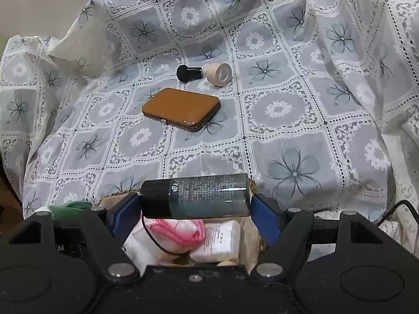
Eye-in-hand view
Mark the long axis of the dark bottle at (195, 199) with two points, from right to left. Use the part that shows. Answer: (250, 194) and (140, 203)
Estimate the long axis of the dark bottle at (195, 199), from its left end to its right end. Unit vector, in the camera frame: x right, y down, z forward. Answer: (0.98, -0.12, -0.13)
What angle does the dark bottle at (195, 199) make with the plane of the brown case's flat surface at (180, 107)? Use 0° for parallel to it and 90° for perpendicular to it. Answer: 6°
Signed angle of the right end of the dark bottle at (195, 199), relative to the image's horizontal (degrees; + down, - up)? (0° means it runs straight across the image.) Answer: -5
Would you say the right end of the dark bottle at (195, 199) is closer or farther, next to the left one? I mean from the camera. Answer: closer
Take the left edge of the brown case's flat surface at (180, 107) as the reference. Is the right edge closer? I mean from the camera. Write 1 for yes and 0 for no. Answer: 1
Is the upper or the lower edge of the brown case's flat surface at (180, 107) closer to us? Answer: lower
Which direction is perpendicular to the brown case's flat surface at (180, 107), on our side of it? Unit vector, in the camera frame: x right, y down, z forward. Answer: (-0.28, -0.64, -0.72)
